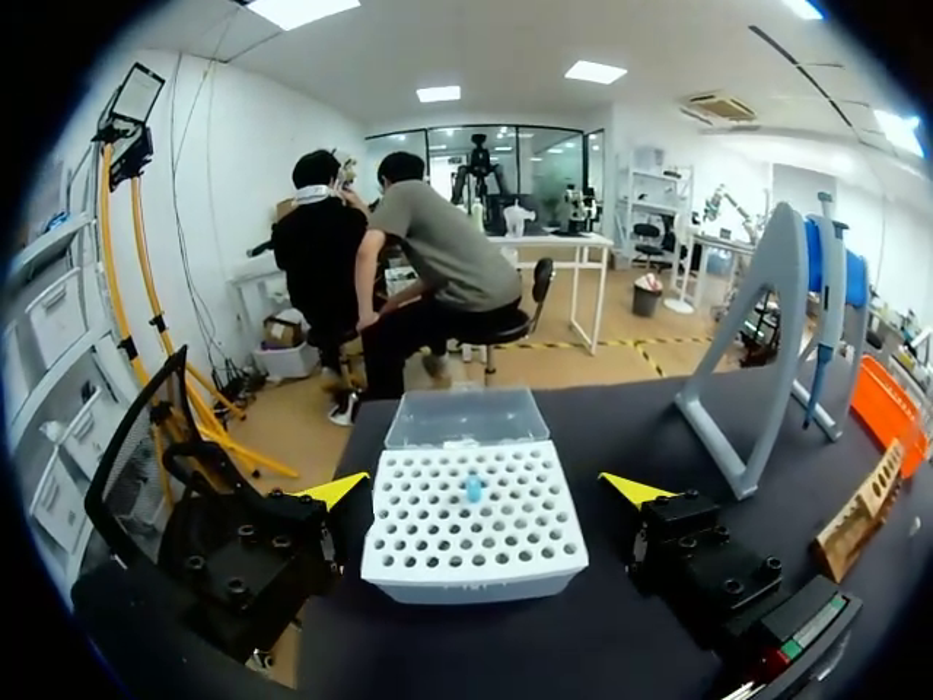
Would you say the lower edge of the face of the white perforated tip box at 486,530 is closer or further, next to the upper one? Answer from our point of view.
Closer
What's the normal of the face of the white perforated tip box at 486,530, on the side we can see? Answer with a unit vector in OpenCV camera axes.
x=-0.02, y=-0.87, z=-0.50
